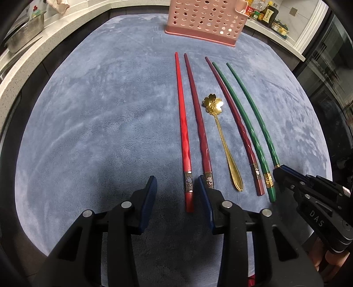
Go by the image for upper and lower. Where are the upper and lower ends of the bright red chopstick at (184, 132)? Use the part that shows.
(176, 52) and (190, 212)
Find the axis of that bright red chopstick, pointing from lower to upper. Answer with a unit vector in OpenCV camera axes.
(-0.06, -0.93, 0.37)
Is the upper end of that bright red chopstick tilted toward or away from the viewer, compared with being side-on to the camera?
Away from the viewer.
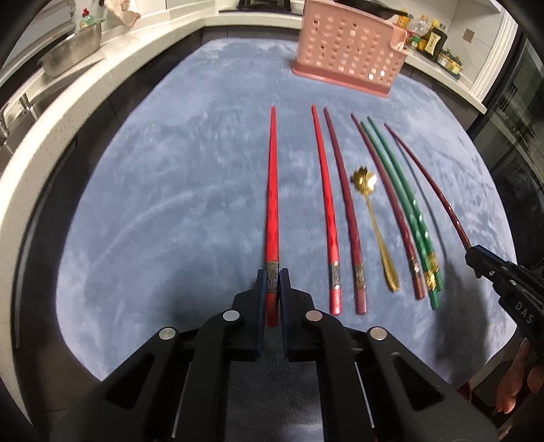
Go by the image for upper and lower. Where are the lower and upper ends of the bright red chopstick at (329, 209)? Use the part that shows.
(336, 315) and (312, 105)
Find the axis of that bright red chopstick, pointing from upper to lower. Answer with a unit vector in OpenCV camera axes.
(-0.03, 0.90, -0.43)
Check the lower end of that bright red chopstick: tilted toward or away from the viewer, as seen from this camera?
Toward the viewer.
